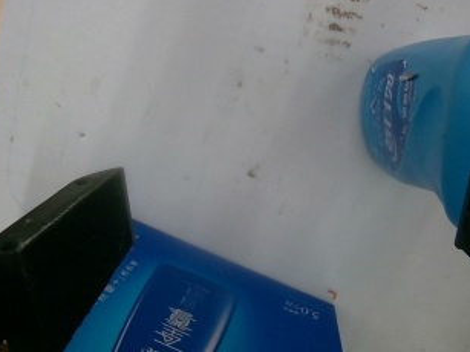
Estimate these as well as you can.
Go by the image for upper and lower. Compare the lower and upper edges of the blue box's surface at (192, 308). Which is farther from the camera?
upper
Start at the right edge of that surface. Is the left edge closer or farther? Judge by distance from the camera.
closer
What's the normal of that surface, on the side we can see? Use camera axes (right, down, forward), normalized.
(0.37, -0.89, -0.27)
